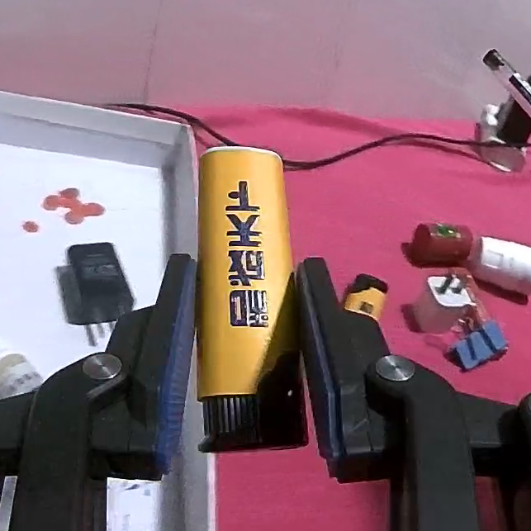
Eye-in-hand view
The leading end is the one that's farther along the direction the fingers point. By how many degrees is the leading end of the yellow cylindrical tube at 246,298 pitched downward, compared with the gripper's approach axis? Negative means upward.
-40
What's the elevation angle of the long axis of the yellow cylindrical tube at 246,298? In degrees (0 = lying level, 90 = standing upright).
23°
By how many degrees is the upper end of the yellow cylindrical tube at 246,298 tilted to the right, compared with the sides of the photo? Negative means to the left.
-2
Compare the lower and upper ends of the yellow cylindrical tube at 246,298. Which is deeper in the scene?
upper
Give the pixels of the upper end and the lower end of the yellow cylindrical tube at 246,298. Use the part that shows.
241,146 and 251,449
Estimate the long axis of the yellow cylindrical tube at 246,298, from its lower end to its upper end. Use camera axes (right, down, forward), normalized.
(-0.05, -0.93, 0.37)
